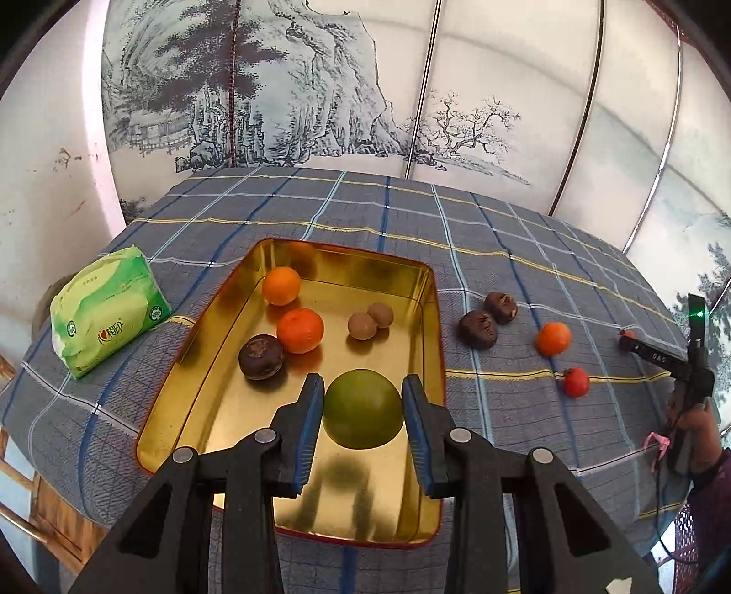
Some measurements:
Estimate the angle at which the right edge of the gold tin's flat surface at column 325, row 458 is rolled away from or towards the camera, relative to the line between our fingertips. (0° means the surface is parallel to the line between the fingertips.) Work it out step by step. Normal (right, down, forward): (0.14, -0.73, -0.67)
Line between the fingertips: (1.00, 0.01, 0.02)
Result: 7° away from the camera.
